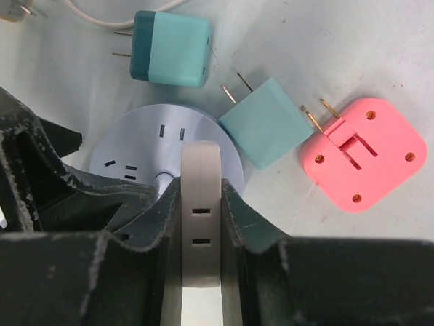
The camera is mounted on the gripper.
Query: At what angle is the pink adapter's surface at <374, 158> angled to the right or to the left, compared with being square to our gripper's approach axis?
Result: 10 degrees to the left
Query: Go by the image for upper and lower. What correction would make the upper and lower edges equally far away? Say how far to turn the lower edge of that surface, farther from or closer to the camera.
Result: Turn it 12 degrees closer to the camera
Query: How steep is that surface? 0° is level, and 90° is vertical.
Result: 1 degree
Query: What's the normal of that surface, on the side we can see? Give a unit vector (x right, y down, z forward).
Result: x=-0.09, y=0.21, z=-0.97
